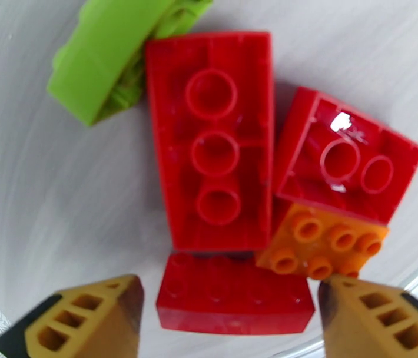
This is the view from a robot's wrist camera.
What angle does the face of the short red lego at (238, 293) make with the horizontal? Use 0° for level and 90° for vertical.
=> 75°
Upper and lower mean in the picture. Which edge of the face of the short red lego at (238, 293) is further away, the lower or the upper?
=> upper
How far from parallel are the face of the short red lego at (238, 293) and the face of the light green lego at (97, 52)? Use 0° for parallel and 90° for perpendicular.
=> 76°
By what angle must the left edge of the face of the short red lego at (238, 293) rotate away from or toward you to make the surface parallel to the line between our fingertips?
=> turn it 1° away from me
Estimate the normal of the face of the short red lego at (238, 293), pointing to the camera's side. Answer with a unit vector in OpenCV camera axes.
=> x=-0.02, y=-0.77, z=-0.64
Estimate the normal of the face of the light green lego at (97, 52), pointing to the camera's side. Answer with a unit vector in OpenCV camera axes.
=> x=-0.08, y=0.43, z=-0.90
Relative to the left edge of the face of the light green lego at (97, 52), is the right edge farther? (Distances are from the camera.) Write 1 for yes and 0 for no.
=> 0
